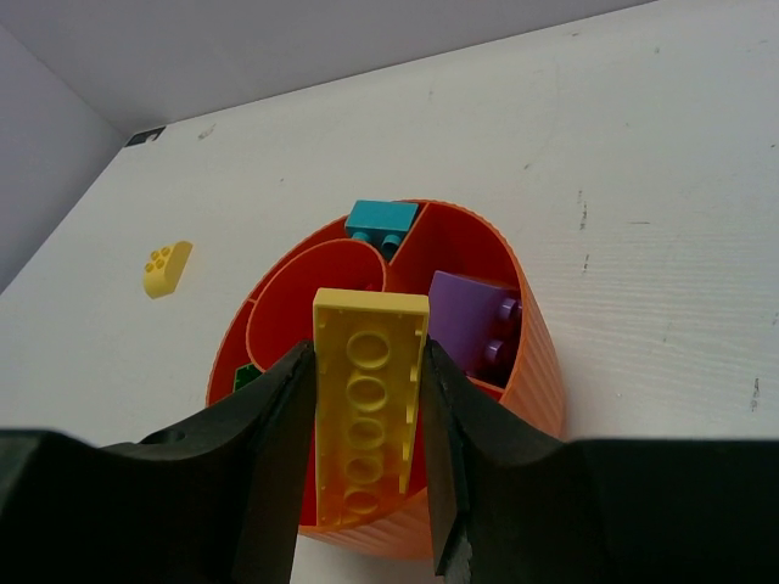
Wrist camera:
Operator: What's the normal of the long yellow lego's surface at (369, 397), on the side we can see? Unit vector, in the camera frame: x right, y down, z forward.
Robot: [-0.01, 0.44, -0.90]
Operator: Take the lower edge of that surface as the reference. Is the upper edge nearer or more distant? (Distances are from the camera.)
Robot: Nearer
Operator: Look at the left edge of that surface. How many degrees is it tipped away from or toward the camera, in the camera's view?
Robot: Away by 3°
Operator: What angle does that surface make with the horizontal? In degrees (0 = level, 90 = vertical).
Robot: 67°
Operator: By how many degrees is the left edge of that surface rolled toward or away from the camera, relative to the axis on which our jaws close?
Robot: 0°
